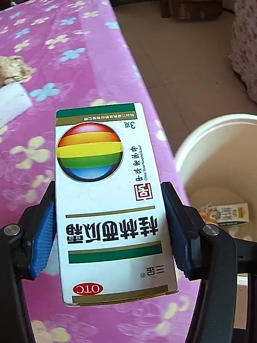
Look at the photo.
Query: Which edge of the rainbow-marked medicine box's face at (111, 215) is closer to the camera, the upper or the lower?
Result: Lower.
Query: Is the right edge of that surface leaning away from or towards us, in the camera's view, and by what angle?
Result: Away by 1 deg.
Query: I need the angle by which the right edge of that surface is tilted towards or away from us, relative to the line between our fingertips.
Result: Towards by 1 deg.
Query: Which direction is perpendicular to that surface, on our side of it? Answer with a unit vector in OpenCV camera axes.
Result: [0.08, -0.36, -0.93]
